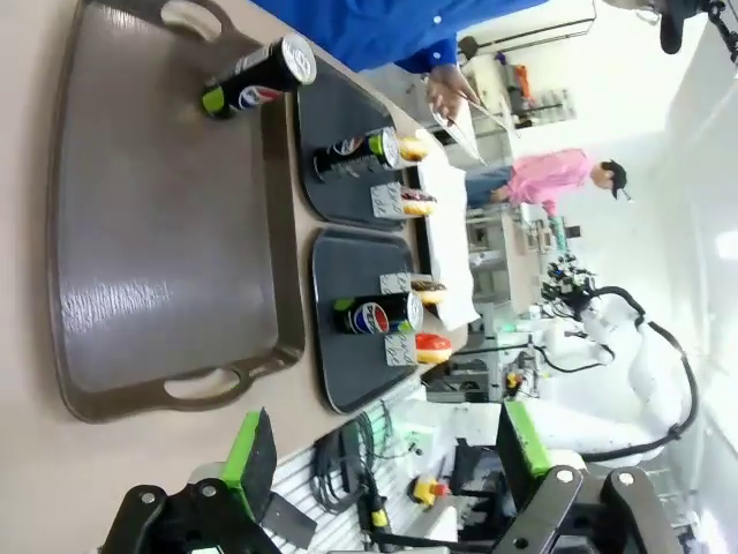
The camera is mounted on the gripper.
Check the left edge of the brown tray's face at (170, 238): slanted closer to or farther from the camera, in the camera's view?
closer
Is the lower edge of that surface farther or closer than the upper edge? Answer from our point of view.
closer
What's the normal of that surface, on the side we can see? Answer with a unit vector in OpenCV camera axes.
x=0.87, y=-0.14, z=-0.48
